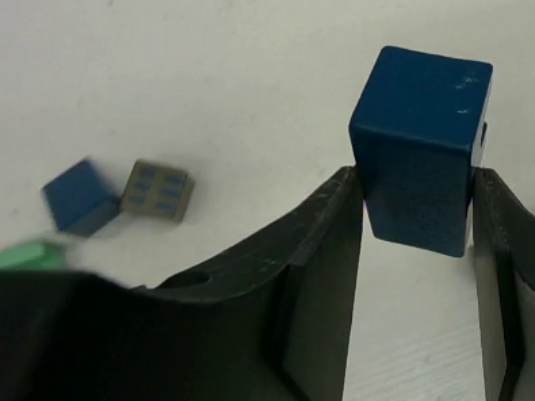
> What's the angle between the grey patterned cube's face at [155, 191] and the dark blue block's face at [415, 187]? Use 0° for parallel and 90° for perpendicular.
78°
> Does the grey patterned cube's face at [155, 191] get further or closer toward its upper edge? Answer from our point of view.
further
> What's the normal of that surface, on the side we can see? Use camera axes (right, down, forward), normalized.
[-0.03, -0.16, -0.99]
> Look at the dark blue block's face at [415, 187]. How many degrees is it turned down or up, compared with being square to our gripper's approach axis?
down by 6°
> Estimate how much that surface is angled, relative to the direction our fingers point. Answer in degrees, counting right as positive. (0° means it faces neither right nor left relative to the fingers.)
-15
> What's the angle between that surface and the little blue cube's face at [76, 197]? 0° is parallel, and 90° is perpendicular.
84°
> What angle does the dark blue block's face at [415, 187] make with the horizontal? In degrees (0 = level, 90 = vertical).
77°
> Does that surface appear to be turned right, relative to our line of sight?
no
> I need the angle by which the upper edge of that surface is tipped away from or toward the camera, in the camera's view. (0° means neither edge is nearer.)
toward by 63°
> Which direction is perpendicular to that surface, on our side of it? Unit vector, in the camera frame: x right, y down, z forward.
[-0.39, 0.86, -0.34]
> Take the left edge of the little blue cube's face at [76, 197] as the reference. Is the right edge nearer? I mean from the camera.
yes
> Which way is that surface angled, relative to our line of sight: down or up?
up
